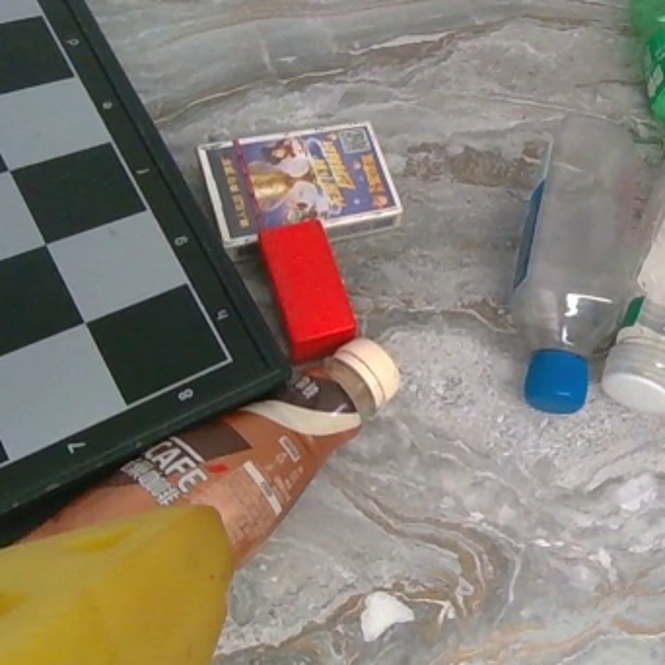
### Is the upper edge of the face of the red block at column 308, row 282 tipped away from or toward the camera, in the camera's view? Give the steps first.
Normal (right, down, forward): (0.04, -0.39, -0.92)
Result: away from the camera

